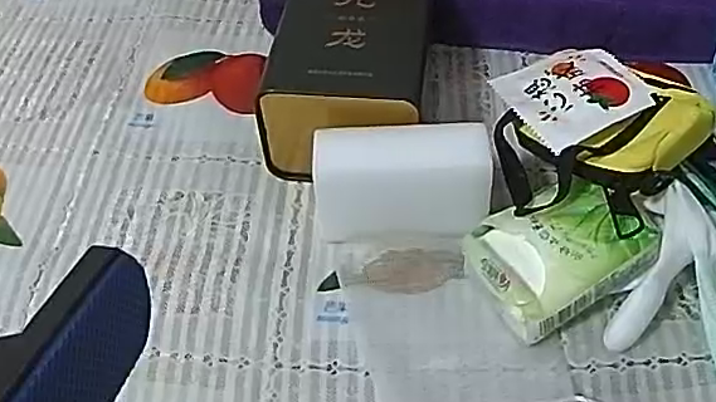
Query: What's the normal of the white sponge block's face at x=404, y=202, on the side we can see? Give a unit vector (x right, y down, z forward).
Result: x=-0.04, y=0.58, z=-0.81
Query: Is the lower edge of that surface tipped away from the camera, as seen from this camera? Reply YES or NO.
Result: YES
